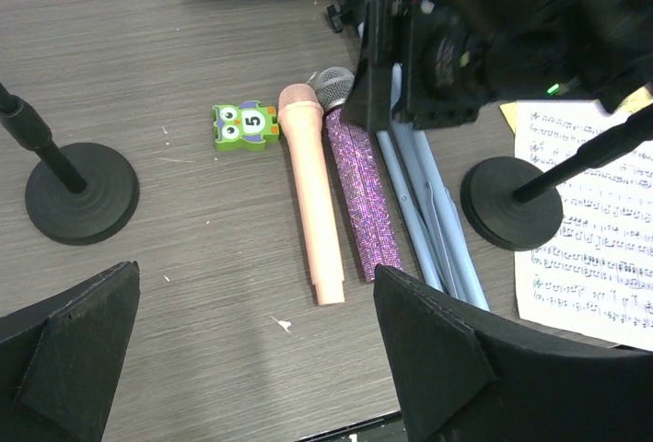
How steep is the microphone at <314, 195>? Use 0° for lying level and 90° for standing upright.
5 deg.

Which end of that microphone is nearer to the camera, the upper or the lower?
Lower.

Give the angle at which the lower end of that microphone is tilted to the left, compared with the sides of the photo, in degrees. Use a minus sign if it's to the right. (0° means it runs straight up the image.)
-10

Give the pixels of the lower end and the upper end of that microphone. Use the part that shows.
<332, 303> and <295, 84>

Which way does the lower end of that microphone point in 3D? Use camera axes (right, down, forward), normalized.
x=0.16, y=0.96, z=-0.23

